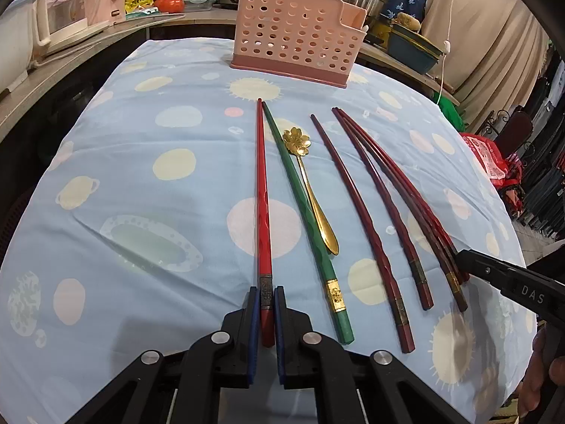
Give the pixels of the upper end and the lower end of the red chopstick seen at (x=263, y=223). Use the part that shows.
(x=258, y=98) and (x=268, y=347)
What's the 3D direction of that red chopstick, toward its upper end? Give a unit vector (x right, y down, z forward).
x=-0.08, y=-0.82, z=0.57
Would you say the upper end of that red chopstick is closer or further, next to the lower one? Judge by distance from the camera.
Further.
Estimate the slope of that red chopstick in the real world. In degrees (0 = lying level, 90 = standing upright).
1 degree.
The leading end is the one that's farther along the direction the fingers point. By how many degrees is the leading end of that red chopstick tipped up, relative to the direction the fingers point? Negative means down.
45
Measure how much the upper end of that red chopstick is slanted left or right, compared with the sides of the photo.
2 degrees left.
